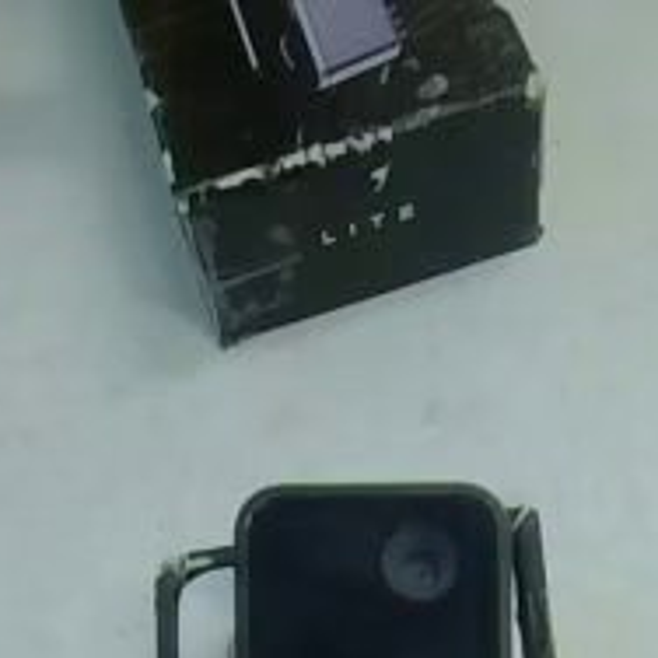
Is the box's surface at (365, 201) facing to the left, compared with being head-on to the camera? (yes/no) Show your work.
Normal (right, down, forward): [0.24, 0.61, -0.76]
Result: No.
